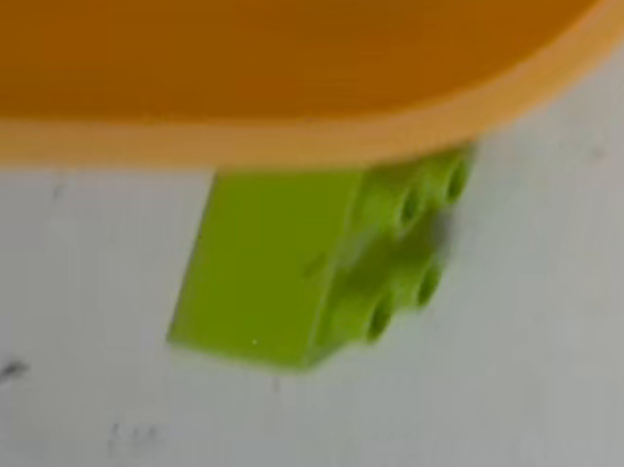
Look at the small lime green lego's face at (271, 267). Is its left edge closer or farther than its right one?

Farther.

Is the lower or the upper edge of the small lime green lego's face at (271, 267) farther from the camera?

The lower edge.

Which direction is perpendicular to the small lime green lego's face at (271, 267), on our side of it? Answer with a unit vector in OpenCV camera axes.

(-0.43, 0.21, -0.88)

